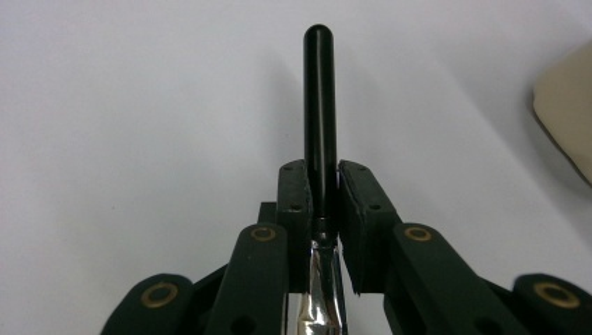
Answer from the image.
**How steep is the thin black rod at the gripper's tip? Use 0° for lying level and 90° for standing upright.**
10°

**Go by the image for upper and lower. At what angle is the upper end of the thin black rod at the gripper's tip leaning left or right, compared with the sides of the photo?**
2° left

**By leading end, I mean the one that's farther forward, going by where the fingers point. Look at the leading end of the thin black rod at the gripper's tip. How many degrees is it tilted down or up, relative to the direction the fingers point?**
70° up

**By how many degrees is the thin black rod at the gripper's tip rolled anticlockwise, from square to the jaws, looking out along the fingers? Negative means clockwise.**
2

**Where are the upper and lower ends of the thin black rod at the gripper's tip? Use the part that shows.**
(316, 25) and (323, 221)

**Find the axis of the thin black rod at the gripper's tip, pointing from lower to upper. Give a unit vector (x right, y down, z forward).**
(-0.03, -1.00, 0.04)

